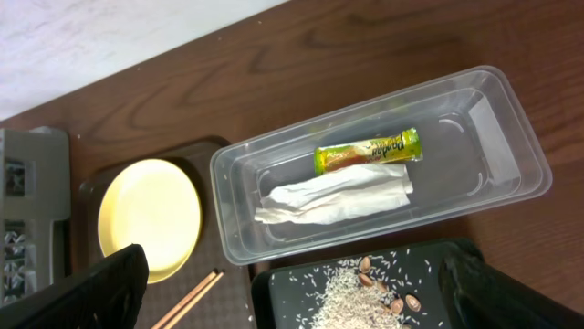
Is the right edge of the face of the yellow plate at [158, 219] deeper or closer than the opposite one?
Closer.
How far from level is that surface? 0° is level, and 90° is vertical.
1 degree.
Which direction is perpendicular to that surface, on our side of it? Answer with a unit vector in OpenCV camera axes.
(-0.26, -0.16, -0.95)
